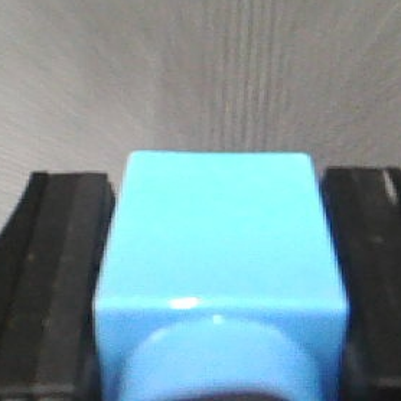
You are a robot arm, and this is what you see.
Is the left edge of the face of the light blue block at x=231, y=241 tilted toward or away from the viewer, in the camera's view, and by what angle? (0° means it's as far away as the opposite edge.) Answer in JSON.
{"direction": "toward", "degrees": 4}
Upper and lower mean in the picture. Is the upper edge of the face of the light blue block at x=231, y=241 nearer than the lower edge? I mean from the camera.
No
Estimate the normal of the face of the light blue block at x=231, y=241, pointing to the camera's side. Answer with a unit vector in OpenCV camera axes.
[0.02, -0.79, -0.62]
